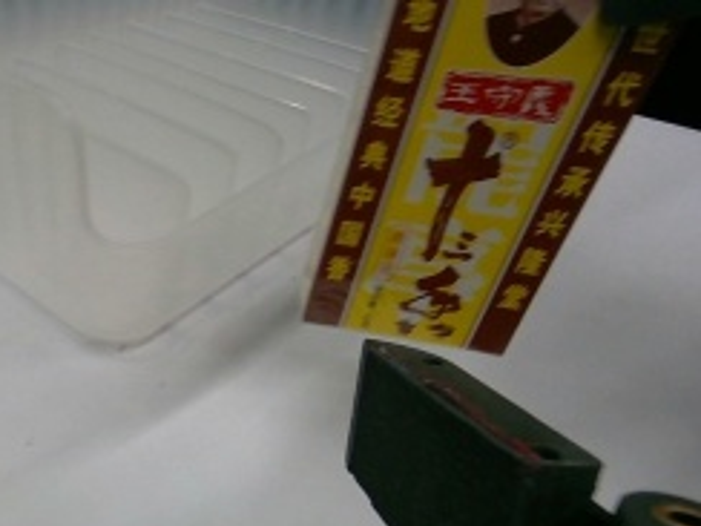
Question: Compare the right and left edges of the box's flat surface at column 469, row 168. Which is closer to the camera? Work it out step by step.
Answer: Normal (right, down, forward): (0.07, 0.44, -0.89)
Result: Left

